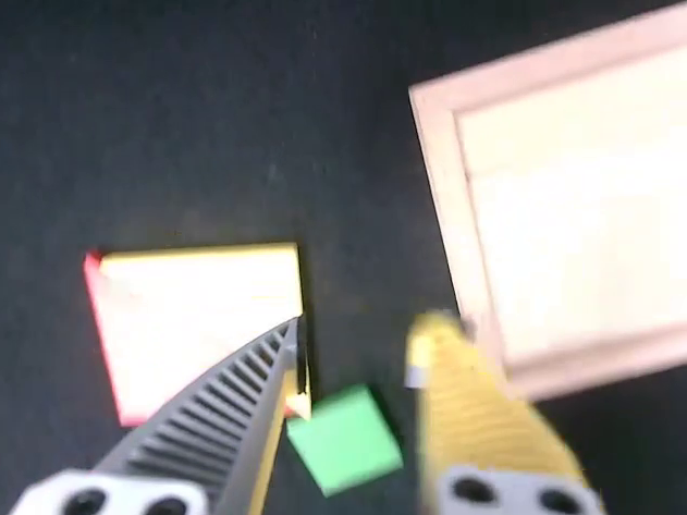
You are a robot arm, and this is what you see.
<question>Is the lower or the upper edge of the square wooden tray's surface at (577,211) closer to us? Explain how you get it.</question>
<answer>Normal (right, down, forward): (0.04, 0.34, -0.94)
Result: upper</answer>
